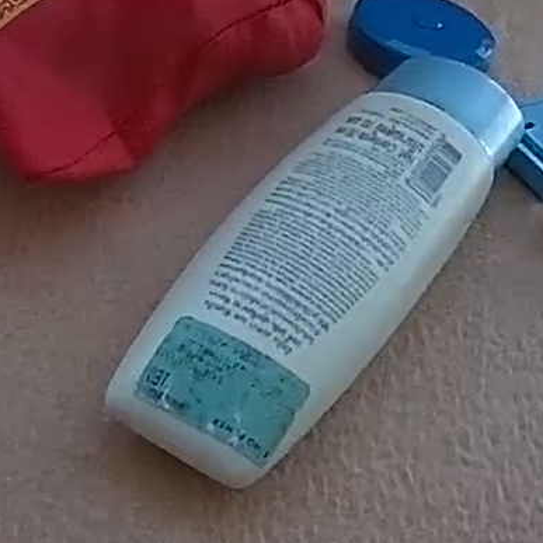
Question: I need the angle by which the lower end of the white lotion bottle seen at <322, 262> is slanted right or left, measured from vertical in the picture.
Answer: Left by 40°

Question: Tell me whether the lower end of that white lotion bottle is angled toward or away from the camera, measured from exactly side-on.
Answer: Toward

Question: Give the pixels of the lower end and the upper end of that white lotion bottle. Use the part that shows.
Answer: <165, 459> and <487, 74>

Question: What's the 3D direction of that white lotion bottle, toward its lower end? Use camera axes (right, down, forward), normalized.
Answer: [-0.54, 0.64, -0.55]

